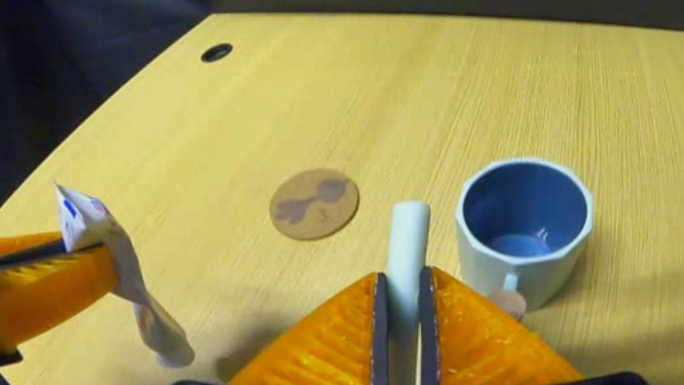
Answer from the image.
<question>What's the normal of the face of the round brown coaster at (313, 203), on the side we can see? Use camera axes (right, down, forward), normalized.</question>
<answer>x=-0.23, y=-0.60, z=-0.77</answer>
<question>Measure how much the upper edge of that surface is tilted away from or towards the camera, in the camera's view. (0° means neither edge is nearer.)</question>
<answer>37° away</answer>
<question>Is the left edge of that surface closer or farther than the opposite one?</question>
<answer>farther</answer>
